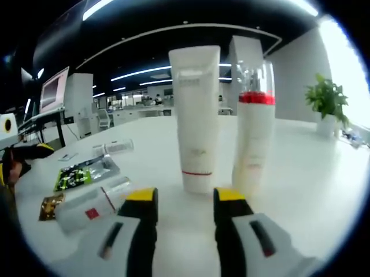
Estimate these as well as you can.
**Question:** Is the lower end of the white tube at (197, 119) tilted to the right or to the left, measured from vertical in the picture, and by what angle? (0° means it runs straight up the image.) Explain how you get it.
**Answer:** Ends: lower (198, 194); upper (192, 45)
Result: Right by 2°

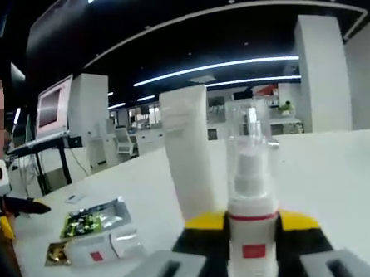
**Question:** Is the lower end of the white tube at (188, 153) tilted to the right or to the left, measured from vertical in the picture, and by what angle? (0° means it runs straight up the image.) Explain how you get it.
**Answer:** Ends: lower (199, 217); upper (182, 87)
Result: Right by 8°

